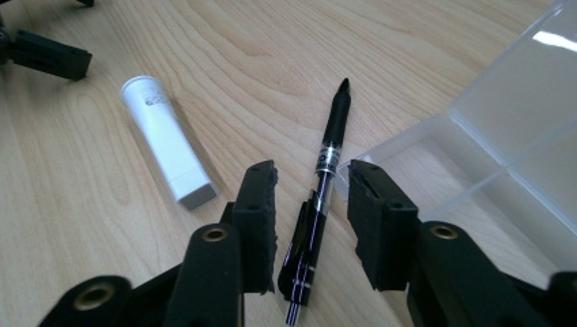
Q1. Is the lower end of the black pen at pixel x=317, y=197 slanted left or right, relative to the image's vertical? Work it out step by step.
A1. Ends: lower x=284, y=323; upper x=348, y=79
Result: Left.

